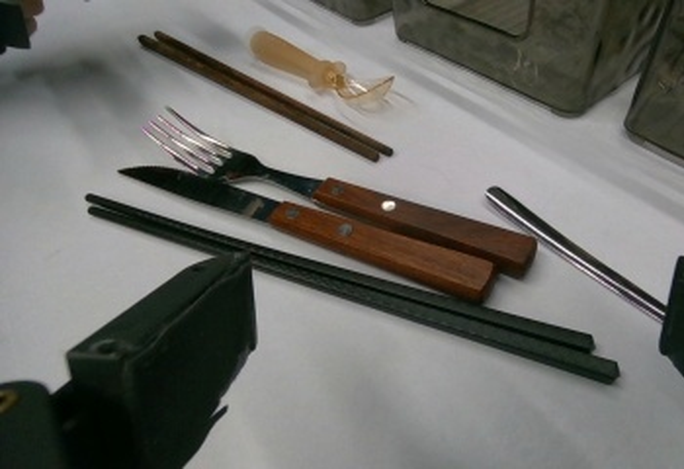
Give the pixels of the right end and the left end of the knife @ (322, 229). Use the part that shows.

(491, 285) and (123, 162)

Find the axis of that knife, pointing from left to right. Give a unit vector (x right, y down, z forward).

(0.80, 0.27, -0.54)

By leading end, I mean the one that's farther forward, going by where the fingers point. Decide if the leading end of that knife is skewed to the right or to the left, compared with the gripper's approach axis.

left

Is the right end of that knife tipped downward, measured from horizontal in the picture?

yes

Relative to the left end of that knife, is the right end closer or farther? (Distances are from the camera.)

closer

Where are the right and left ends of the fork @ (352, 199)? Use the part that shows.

(534, 254) and (141, 136)

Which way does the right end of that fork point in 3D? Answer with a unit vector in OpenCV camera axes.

(0.78, 0.28, -0.55)

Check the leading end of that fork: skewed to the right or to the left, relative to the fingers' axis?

left

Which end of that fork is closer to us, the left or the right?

the right end

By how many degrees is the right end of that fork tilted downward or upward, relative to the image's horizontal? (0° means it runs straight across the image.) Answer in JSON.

{"direction": "down", "degrees": 17}

